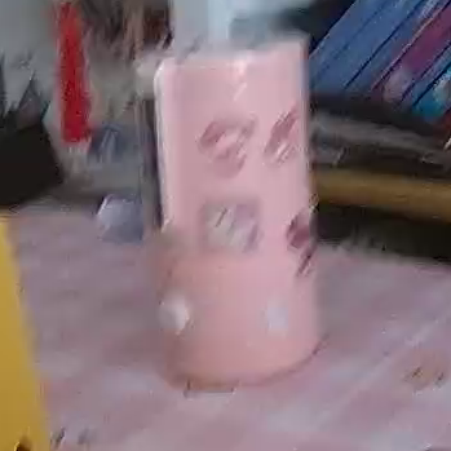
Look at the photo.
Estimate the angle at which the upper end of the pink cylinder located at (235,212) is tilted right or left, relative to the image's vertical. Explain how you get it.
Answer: Ends: upper (223,42); lower (254,383)
Result: Left by 5°
